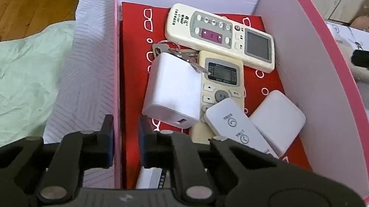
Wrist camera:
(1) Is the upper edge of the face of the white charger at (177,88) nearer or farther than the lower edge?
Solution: farther
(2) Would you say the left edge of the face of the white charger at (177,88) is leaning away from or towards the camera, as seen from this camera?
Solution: towards the camera
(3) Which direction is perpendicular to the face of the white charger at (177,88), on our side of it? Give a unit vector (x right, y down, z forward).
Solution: [0.48, -0.37, -0.79]
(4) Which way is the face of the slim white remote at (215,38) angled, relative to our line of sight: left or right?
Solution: right
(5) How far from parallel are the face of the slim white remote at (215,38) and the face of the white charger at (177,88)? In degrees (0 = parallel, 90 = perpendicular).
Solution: 14 deg
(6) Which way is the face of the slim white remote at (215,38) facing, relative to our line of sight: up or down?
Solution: up
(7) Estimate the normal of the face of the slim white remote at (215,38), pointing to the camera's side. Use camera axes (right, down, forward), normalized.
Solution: [0.30, -0.28, -0.91]
